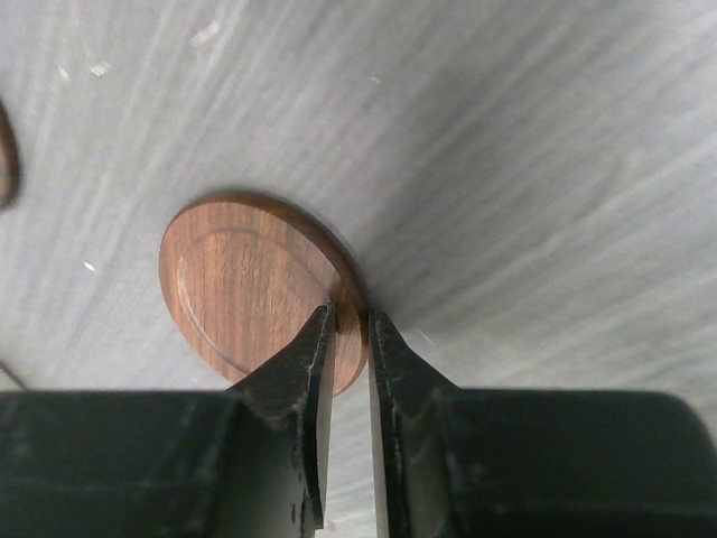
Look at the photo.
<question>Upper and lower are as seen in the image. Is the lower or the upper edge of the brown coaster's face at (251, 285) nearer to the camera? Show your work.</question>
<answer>Normal (right, down, forward): (-0.40, 0.45, -0.80)
Result: Upper.</answer>
